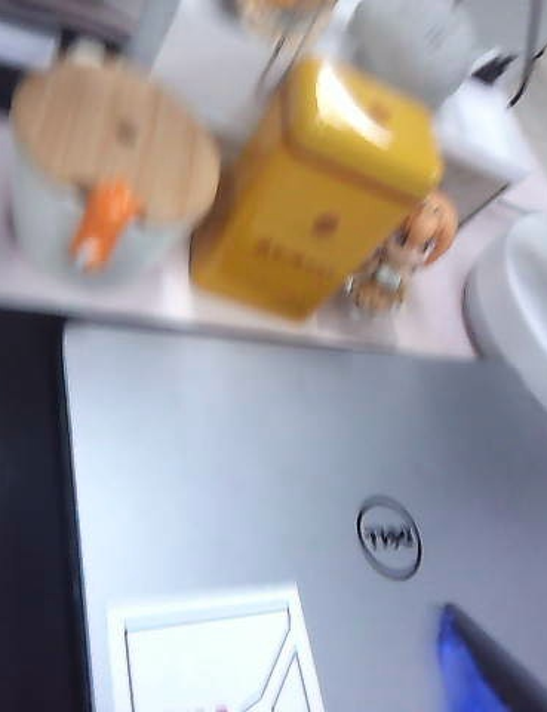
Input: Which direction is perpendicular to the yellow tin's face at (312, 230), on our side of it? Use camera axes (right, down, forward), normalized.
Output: (0.03, 0.81, -0.59)
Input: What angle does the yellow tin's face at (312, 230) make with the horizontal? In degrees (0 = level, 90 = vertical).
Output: 89 deg
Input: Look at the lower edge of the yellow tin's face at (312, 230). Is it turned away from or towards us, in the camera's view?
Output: away from us
